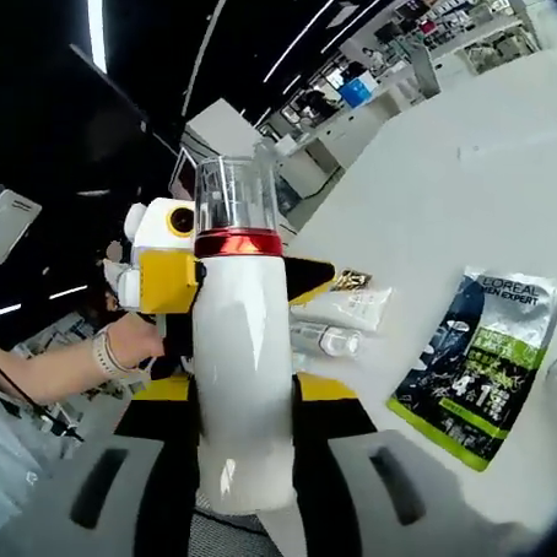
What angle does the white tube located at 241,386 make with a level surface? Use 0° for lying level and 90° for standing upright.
38°.
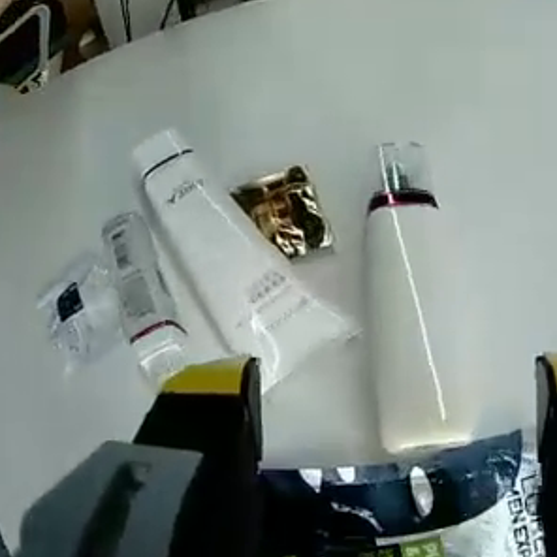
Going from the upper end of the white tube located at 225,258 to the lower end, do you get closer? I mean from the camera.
Yep.
